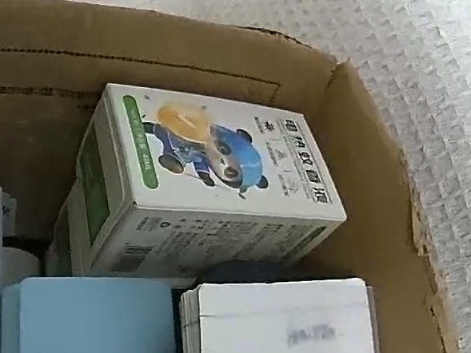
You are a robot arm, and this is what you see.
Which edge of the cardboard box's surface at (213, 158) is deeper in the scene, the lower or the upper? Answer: the upper edge
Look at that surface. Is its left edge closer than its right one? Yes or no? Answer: yes
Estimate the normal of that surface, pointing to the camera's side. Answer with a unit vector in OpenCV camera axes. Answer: (0.47, -0.57, -0.68)
